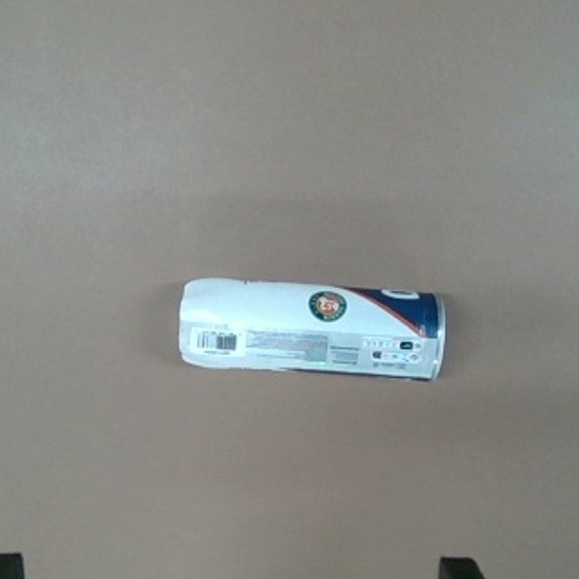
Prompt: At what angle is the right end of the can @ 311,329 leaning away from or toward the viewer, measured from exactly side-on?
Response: 3 degrees away

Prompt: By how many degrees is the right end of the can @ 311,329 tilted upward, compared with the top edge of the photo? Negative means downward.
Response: -5

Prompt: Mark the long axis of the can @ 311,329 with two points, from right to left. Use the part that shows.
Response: 444,340 and 179,318

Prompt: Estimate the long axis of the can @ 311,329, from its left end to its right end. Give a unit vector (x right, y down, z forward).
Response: x=1.00, y=0.08, z=0.02

